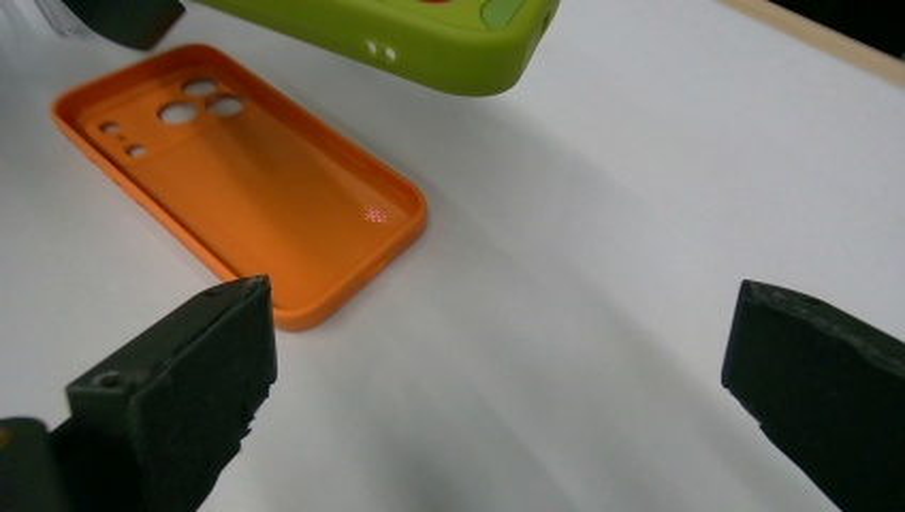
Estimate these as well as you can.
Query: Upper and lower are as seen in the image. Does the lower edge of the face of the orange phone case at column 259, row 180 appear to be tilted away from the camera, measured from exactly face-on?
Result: No.
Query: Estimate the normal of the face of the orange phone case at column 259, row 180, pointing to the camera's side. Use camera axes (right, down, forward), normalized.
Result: x=0.08, y=-0.57, z=-0.82
